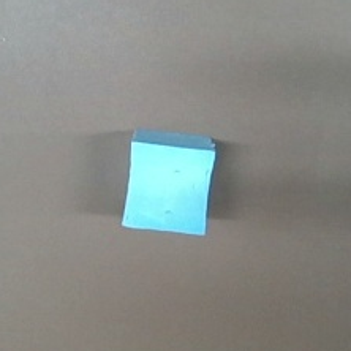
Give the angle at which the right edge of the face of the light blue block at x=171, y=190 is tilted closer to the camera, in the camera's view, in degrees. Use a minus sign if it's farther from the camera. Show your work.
Normal (right, down, forward): [0.01, 0.20, -0.98]
Result: 0
